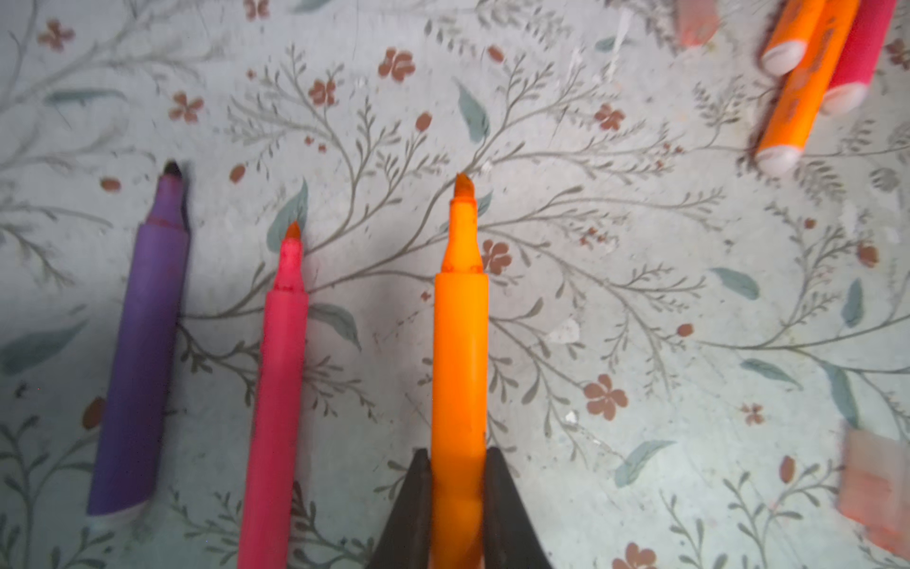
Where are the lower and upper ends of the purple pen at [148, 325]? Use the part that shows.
[120, 515] and [173, 161]
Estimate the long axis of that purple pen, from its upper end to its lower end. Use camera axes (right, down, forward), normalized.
[-0.03, 0.99, -0.14]
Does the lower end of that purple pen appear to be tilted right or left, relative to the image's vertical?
left
